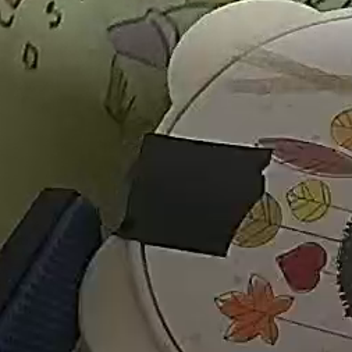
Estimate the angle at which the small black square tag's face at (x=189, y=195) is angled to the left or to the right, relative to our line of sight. 10 degrees left
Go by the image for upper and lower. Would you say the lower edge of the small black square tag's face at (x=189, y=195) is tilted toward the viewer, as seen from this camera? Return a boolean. true
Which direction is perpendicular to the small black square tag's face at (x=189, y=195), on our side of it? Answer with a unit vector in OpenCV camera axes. [-0.17, -0.46, -0.87]
